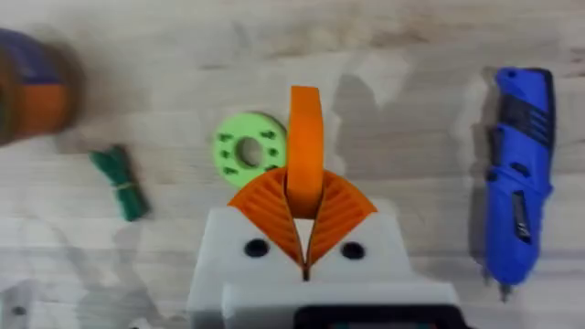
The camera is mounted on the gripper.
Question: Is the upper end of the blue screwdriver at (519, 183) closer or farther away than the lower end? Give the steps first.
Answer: Ends: upper (529, 66); lower (508, 302)
Axis, lower to upper (right, down, forward): [-0.01, -0.99, -0.15]
Result: closer

